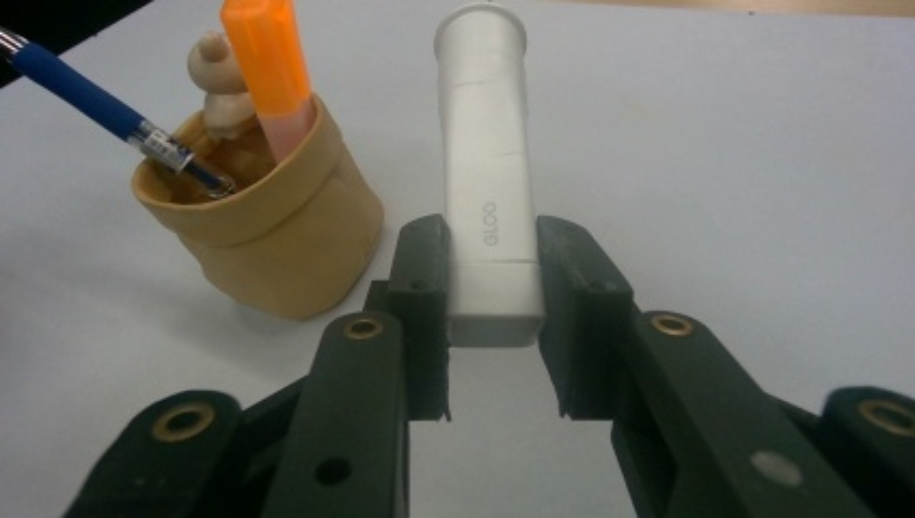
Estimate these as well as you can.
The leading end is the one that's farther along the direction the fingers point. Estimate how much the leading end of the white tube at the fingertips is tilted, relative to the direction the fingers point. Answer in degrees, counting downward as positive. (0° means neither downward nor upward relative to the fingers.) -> -44
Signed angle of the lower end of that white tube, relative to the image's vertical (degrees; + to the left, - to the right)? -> -3
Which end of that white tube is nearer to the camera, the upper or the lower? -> the lower end
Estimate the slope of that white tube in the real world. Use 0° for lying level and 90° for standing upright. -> 11°
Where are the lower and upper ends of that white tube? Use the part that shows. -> (498,346) and (478,3)
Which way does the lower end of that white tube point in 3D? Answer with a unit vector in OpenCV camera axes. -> x=0.01, y=0.88, z=-0.47
